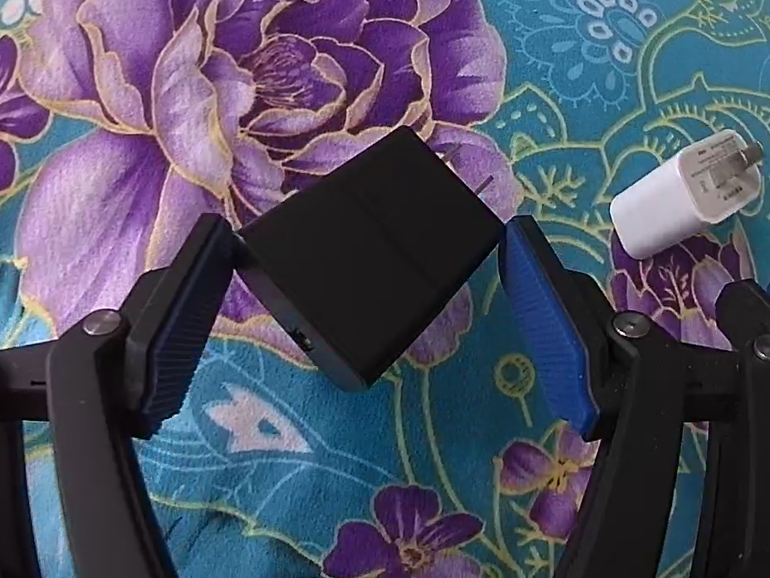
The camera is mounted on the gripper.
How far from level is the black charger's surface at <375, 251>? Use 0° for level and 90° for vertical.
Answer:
8°
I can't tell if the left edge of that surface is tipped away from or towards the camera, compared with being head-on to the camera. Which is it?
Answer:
Towards
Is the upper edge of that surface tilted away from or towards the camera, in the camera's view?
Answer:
Away
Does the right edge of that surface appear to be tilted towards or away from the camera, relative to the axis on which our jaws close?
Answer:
Away
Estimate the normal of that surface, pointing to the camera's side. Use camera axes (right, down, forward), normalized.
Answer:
(0.28, -0.27, -0.92)
